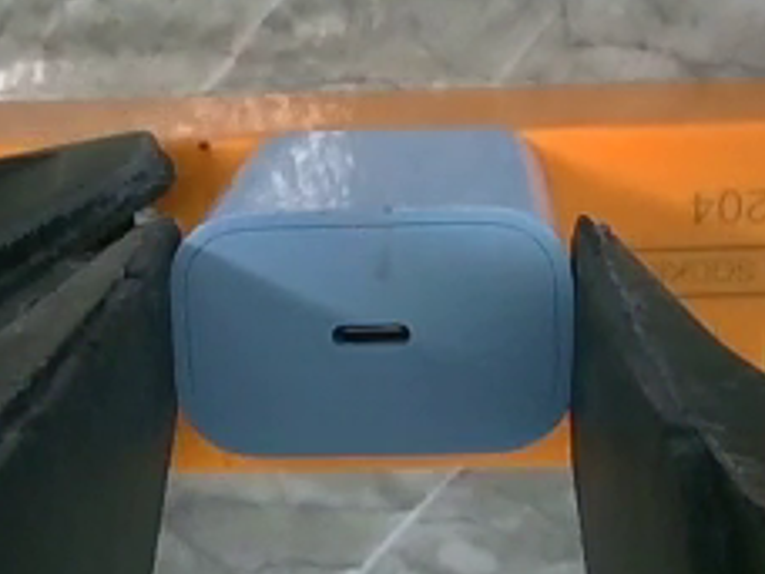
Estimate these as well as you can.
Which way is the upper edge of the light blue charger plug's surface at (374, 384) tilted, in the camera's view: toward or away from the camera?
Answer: Toward.
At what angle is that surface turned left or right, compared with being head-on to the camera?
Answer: 4° left.
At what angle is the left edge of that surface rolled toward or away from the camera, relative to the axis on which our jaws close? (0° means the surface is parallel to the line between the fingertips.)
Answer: 1° away.
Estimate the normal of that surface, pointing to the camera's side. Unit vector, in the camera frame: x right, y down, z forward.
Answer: x=-0.05, y=0.38, z=-0.92
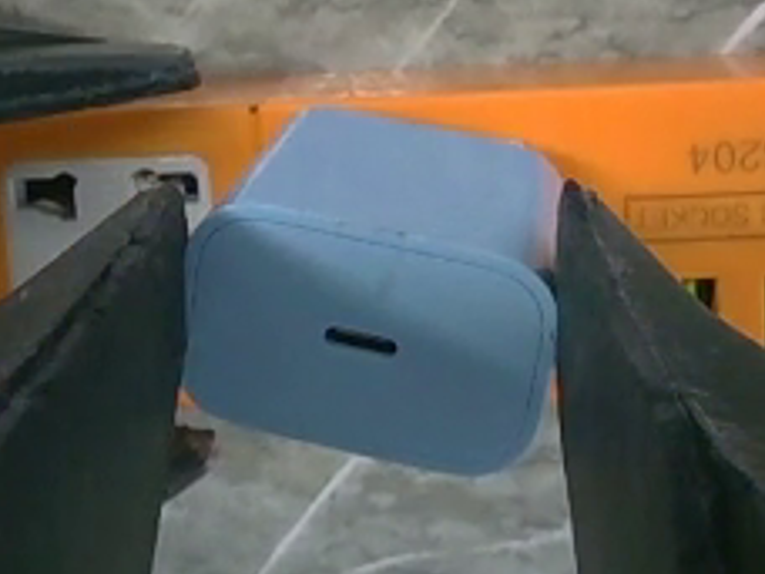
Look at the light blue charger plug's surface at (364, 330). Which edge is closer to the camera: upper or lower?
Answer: Upper.
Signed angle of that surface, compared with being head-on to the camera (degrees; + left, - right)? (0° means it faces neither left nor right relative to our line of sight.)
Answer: 11
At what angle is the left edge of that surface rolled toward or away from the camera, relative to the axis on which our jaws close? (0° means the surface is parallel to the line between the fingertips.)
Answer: 8° away.
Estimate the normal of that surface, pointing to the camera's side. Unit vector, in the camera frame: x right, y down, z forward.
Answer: x=-0.17, y=0.39, z=-0.90
